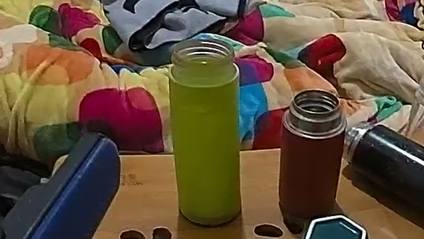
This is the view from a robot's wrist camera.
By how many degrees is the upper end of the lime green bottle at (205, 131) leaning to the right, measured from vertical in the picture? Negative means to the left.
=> -3
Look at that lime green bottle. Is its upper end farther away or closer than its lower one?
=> closer
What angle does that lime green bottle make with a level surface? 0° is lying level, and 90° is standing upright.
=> 87°
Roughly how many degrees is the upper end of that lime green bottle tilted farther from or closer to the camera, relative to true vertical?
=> farther by 3°
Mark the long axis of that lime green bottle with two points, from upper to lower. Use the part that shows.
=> (203, 37) and (211, 225)
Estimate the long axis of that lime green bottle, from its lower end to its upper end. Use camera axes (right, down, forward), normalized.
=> [-0.02, -0.86, -0.52]
